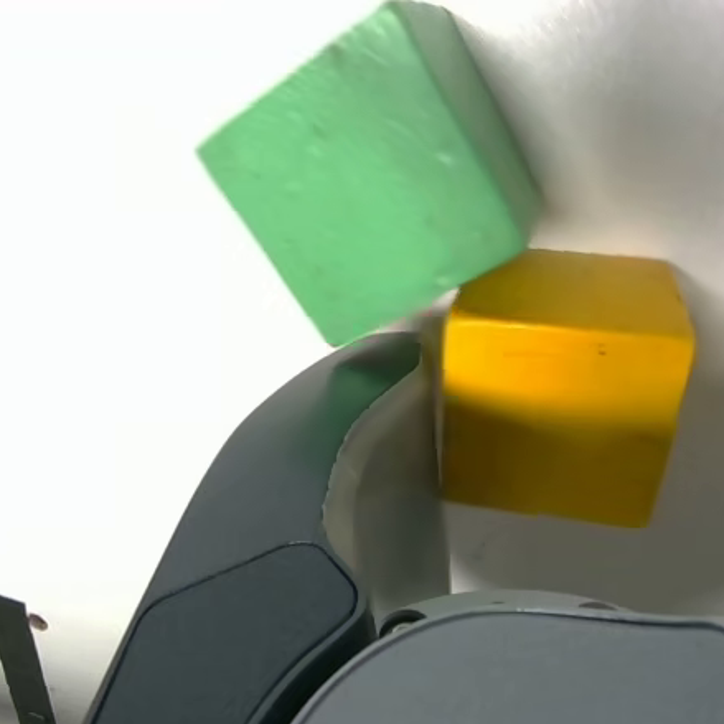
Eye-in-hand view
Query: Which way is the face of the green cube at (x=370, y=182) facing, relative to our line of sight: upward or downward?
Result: Down
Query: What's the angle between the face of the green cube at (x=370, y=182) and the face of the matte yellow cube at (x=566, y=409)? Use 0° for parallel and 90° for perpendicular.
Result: 4°
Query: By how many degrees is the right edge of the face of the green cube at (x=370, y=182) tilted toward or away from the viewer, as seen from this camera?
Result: Toward by 17°
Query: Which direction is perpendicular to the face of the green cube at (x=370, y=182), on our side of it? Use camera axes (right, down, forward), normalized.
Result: (-0.30, 0.40, -0.86)
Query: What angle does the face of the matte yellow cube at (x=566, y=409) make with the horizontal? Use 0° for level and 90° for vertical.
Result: 7°
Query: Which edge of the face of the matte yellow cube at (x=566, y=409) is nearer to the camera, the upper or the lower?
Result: Upper
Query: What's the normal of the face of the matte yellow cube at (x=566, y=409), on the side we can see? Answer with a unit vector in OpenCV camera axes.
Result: (-0.30, 0.34, -0.89)
